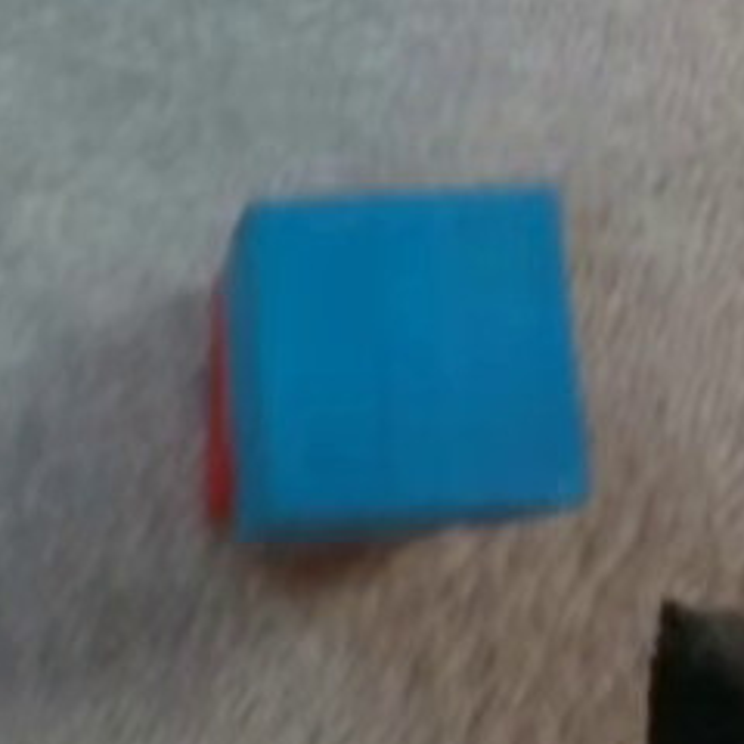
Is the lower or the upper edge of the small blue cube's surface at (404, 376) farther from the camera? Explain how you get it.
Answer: Normal (right, down, forward): x=0.19, y=-0.18, z=-0.96
Result: upper
